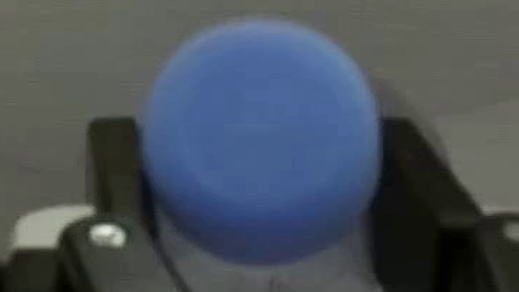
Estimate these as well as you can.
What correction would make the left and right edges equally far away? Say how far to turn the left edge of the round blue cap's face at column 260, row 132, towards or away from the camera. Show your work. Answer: Normal (right, down, forward): [0.09, -0.33, -0.94]
Result: turn it 6° away from the camera
